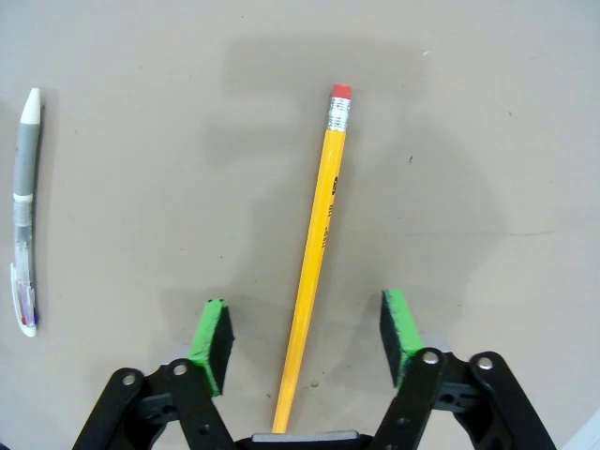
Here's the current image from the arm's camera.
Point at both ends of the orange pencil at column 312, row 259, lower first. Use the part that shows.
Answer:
column 278, row 433 and column 343, row 84
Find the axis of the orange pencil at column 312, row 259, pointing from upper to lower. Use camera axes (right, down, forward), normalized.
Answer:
x=-0.15, y=0.94, z=0.31
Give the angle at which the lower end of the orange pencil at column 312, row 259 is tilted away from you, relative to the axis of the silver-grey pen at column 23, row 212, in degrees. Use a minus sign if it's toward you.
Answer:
1
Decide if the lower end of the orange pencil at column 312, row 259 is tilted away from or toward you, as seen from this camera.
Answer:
Away from me
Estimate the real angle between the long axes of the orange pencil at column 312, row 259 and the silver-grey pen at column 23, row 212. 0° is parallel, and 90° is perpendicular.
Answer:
12°
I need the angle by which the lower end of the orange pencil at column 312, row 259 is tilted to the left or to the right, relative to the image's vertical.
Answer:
To the left by 11°
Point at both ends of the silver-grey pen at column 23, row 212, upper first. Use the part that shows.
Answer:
column 39, row 88 and column 30, row 337
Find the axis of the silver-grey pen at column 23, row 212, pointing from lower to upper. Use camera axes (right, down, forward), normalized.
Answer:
x=0.36, y=-0.88, z=-0.31
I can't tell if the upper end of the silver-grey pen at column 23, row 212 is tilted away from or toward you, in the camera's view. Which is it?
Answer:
Toward me
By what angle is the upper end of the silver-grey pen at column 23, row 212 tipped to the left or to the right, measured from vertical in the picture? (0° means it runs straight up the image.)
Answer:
To the right by 2°
